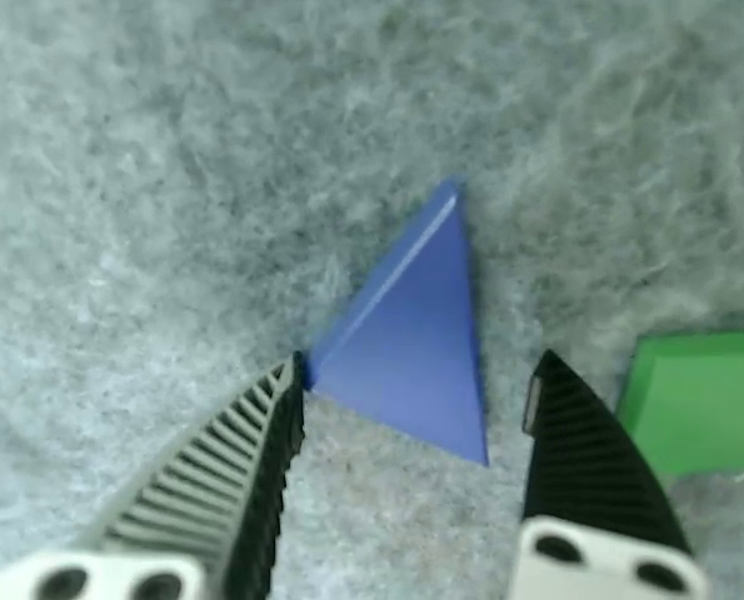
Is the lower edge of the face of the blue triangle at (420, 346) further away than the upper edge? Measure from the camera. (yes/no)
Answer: Yes
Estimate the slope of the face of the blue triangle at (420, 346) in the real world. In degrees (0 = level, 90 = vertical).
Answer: 2 degrees
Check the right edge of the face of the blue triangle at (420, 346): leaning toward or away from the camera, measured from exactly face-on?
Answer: Away from the camera
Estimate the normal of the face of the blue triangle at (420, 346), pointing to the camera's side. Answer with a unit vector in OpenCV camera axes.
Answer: [0.13, 0.49, -0.86]
